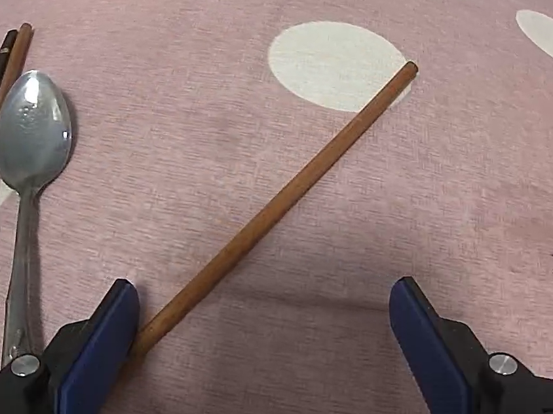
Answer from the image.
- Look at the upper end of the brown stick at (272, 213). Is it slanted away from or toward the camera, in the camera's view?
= away from the camera
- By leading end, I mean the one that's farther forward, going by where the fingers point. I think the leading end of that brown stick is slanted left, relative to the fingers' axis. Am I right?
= nope
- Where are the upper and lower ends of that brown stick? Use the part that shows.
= (415, 64) and (126, 357)
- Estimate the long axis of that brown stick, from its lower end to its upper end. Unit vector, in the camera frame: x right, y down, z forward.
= [0.64, -0.65, 0.41]
